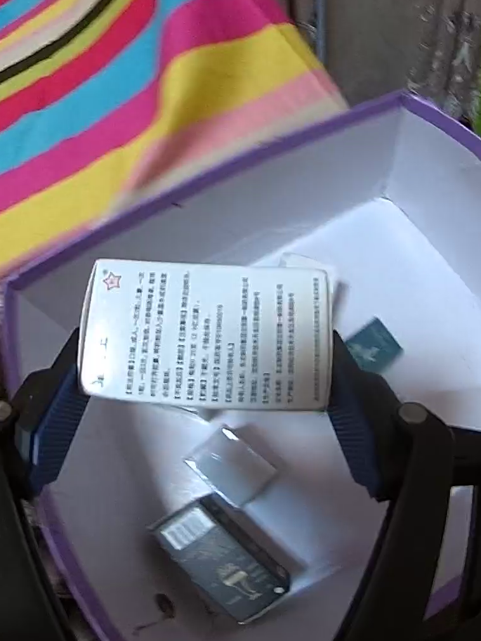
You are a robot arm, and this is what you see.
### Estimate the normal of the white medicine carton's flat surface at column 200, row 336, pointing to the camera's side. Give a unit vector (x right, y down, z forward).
x=0.07, y=-0.20, z=-0.98

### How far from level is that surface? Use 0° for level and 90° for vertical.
14°

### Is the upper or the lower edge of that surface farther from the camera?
upper

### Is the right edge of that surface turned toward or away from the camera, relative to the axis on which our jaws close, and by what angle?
toward by 1°

